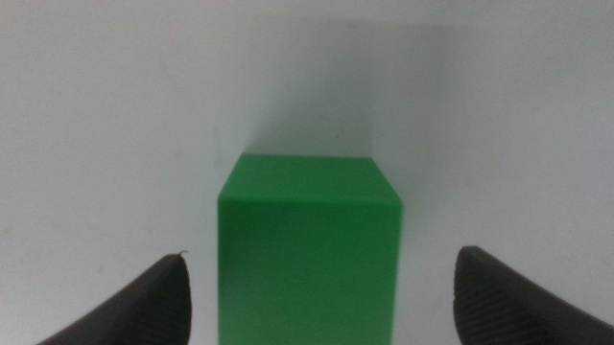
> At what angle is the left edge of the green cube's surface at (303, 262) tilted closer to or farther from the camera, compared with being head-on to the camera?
closer by 5°
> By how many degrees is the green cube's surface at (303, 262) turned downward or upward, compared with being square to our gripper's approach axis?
up by 7°
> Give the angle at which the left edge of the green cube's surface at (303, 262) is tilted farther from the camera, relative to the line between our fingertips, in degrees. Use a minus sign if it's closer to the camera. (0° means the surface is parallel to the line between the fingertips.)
-5
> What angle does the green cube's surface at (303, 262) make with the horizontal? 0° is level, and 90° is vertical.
3°
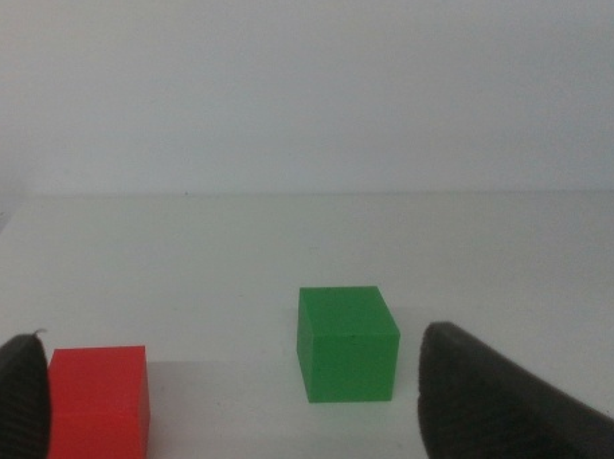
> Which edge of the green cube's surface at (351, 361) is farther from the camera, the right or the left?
right
